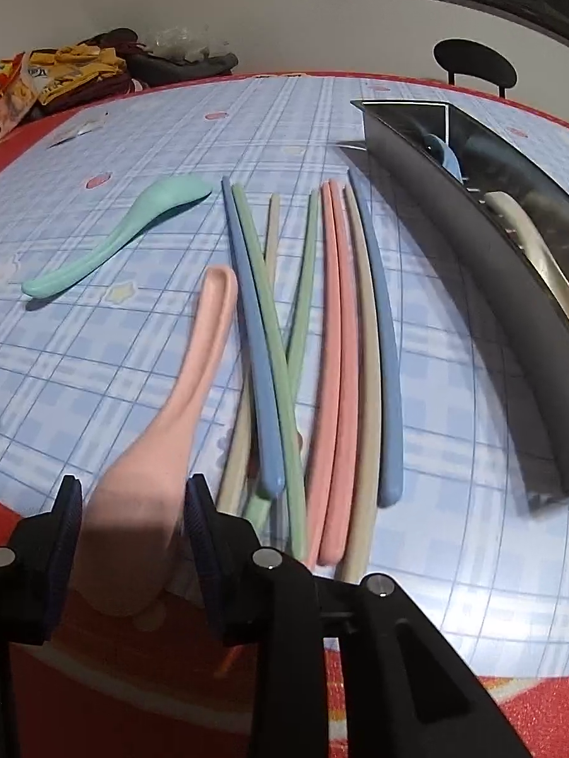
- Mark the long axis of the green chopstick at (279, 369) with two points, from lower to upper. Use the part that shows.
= (298, 558) and (236, 184)
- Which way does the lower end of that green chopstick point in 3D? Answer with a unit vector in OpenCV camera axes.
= [0.13, 0.77, -0.62]
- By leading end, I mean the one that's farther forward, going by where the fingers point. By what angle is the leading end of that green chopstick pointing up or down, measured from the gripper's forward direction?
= up by 37 degrees
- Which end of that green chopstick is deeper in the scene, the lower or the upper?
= upper
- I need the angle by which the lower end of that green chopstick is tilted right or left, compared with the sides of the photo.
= right by 10 degrees
